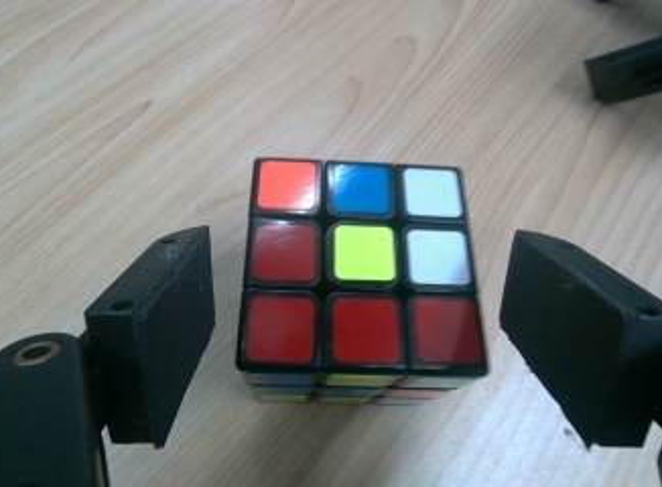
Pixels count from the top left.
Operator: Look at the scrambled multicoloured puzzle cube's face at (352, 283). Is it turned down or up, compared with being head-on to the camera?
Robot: Up
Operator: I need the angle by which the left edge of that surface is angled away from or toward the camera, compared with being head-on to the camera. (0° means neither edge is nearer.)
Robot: 7 degrees toward
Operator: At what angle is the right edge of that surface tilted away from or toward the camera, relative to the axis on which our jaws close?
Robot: 3 degrees away
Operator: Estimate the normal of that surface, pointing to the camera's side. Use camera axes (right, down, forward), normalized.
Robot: x=0.07, y=-0.43, z=-0.90
